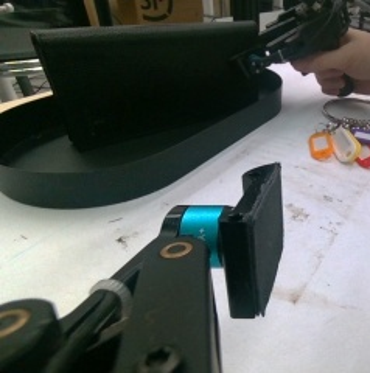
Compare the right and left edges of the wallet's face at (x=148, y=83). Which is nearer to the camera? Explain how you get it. Normal (right, down, forward): [0.45, 0.50, -0.74]
Result: the left edge
